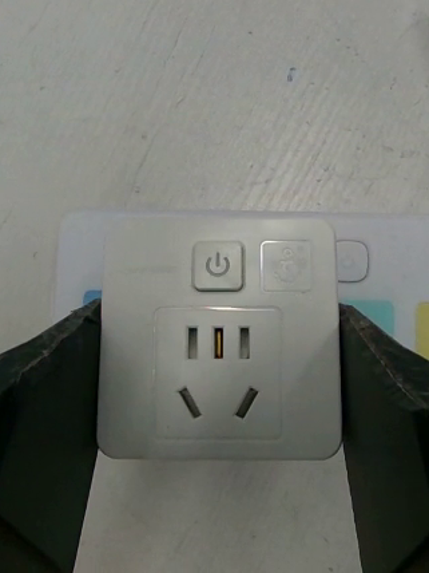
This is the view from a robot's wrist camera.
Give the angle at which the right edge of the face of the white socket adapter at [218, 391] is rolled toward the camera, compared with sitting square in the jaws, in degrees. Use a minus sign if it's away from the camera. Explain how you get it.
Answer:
Normal (right, down, forward): (-0.07, -0.15, -0.99)
Line between the fingertips: (1.00, 0.00, -0.06)
Result: 0
